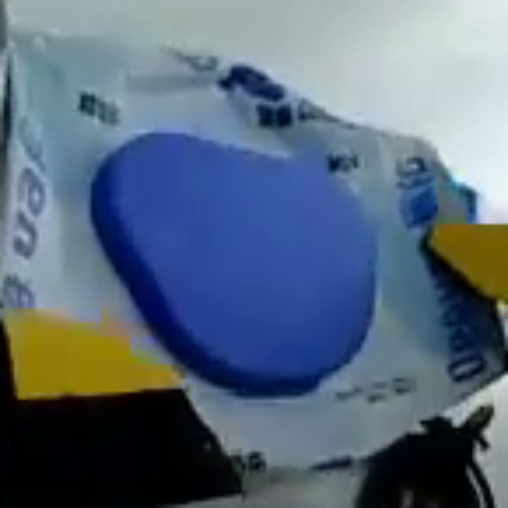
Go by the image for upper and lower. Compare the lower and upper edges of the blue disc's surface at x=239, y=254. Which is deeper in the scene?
upper
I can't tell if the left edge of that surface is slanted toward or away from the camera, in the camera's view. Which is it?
toward
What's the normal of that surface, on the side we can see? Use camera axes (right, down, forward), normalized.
x=0.58, y=-0.30, z=-0.76
